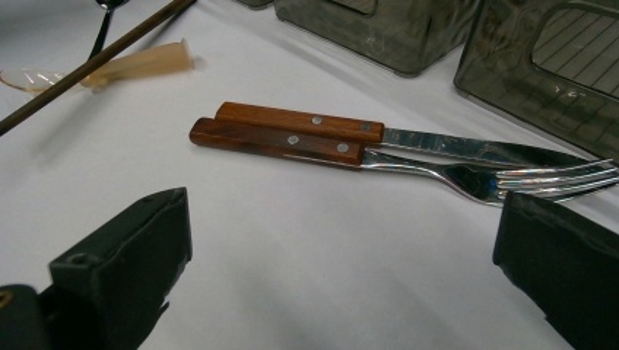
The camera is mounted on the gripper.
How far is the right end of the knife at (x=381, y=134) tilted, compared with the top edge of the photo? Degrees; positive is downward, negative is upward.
9
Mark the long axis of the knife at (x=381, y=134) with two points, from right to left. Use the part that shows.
(x=585, y=167) and (x=216, y=109)
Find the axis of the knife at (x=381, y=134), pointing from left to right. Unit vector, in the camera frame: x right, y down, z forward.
[0.97, 0.18, -0.17]
